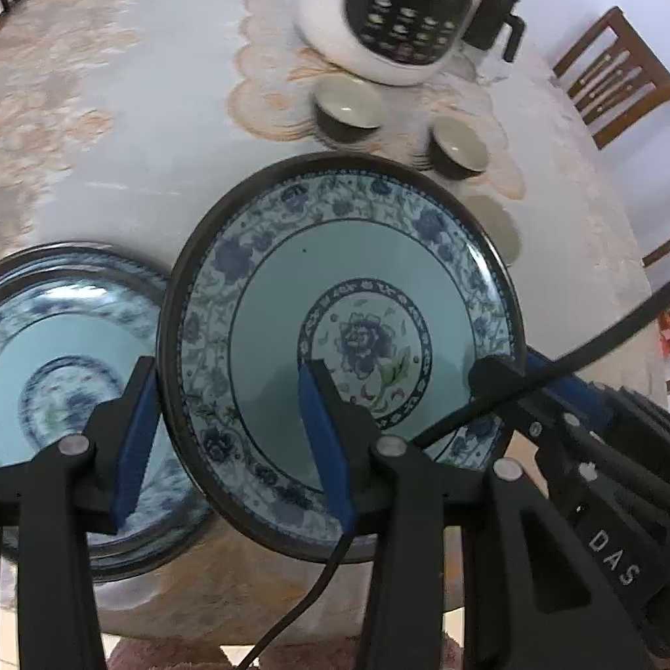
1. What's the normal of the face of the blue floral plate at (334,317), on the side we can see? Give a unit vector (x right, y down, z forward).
[0.41, -0.05, -0.91]
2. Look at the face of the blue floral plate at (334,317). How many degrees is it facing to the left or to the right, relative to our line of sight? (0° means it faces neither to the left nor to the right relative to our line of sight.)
to the right by 24 degrees
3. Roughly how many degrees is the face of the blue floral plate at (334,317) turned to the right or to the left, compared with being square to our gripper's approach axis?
to the right by 9 degrees
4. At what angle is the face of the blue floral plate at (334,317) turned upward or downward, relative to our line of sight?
upward by 6 degrees
